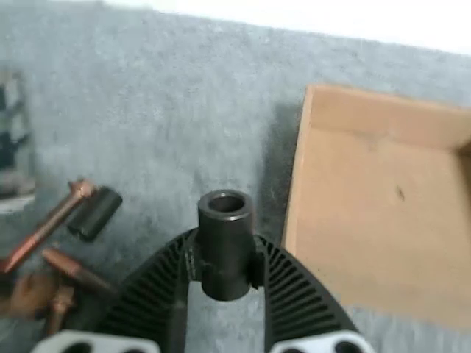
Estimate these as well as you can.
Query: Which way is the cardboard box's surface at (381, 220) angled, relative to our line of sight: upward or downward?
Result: Upward
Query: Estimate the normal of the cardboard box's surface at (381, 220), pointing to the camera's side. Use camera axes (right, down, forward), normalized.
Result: [0.03, -0.63, -0.78]
